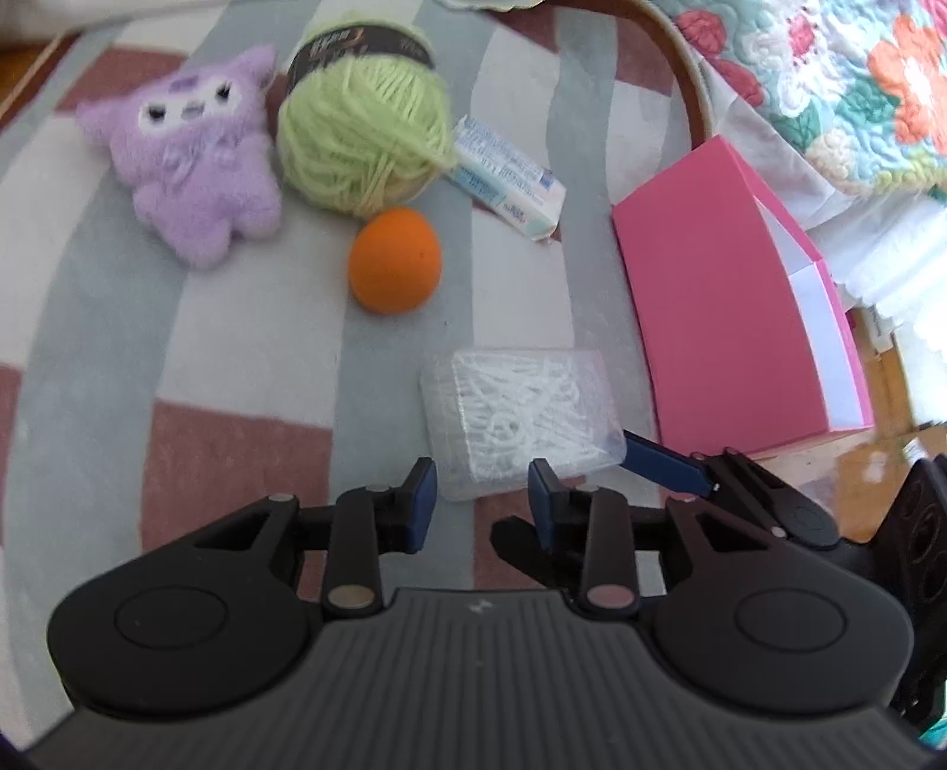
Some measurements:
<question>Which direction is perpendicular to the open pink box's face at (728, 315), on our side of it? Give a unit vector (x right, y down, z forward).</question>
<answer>x=-0.86, y=-0.04, z=-0.51</answer>
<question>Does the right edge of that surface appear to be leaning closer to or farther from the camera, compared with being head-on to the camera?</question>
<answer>Closer</answer>
